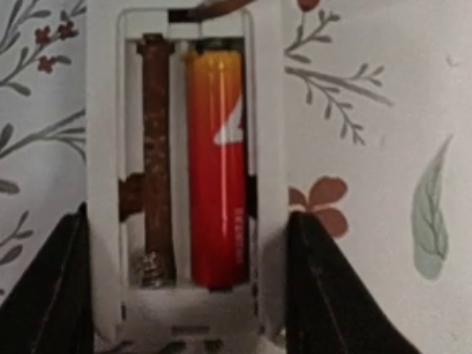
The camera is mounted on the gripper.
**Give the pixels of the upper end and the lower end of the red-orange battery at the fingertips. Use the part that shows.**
(215, 49) and (222, 289)

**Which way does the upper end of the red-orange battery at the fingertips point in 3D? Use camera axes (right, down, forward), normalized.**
[-0.03, -0.98, -0.18]

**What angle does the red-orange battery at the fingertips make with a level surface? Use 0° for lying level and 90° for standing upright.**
3°.

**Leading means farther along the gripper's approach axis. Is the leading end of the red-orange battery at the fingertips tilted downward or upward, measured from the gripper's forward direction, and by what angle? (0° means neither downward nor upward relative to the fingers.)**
52° upward.

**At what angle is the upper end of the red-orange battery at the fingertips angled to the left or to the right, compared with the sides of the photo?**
2° to the left.

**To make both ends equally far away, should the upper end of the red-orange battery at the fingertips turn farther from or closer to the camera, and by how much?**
Turn it 10° farther from the camera.

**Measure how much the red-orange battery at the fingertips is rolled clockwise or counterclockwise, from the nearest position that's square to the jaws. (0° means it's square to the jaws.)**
2° counterclockwise.

